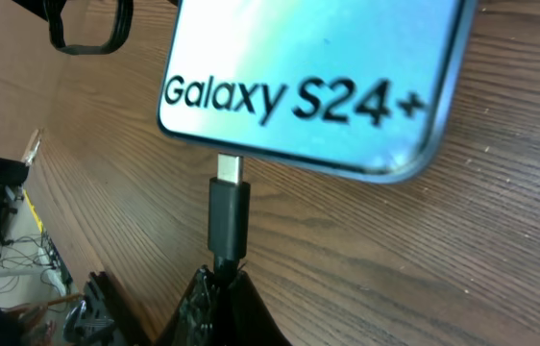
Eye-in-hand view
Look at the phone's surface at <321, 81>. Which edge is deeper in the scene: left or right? the left edge
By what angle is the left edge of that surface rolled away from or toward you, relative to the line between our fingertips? away from me by 38°
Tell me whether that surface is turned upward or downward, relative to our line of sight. upward
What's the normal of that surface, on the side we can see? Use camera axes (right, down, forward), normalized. x=-0.51, y=-0.08, z=-0.85
